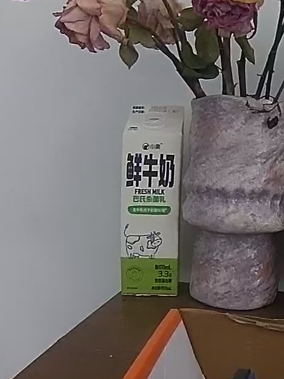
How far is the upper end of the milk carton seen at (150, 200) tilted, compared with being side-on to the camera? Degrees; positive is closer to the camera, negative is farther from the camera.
6
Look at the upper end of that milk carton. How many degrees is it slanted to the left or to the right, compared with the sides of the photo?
1° right
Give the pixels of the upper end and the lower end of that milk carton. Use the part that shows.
(154, 105) and (150, 295)
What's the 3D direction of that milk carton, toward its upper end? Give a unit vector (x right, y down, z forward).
[0.01, -1.00, -0.08]
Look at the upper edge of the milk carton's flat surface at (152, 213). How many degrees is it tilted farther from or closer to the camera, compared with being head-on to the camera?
8° closer
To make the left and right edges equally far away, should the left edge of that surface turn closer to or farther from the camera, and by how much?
turn it 7° closer to the camera
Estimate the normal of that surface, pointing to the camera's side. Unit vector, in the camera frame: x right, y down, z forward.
[-0.14, 0.08, -0.99]
